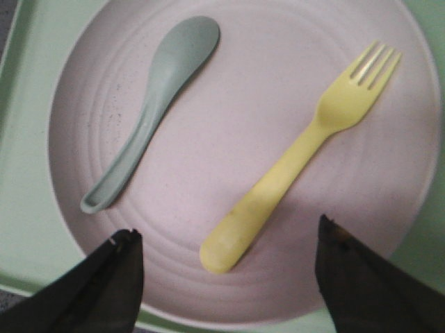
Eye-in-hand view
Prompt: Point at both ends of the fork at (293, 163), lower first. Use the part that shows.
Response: (204, 267) and (393, 48)

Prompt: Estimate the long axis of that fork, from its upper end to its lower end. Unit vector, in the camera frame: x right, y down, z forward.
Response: [-0.65, 0.76, 0.02]

